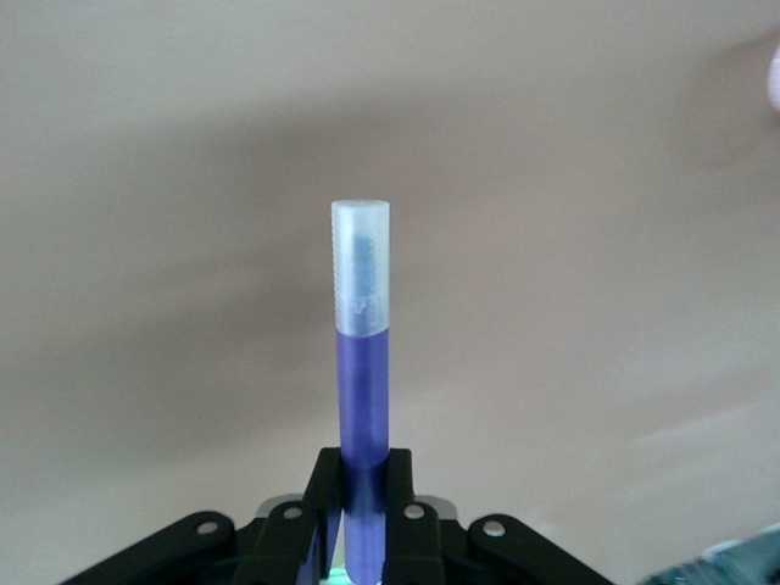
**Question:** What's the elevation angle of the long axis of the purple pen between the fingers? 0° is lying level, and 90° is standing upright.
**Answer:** 17°

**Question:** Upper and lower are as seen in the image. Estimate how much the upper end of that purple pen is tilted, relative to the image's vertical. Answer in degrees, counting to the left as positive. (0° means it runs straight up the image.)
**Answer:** 1

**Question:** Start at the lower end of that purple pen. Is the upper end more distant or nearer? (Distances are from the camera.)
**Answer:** Nearer

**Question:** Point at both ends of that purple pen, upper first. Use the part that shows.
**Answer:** (x=359, y=200) and (x=366, y=584)

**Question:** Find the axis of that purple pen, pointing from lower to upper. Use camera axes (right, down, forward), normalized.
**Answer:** [-0.01, -0.98, -0.19]

